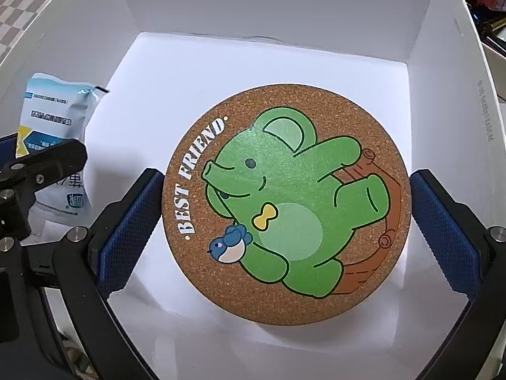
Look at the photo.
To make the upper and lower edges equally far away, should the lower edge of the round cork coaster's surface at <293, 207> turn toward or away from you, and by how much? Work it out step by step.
Normal (right, down, forward): [-0.12, -0.12, -0.99]
Result: Turn it away from me by 4°.
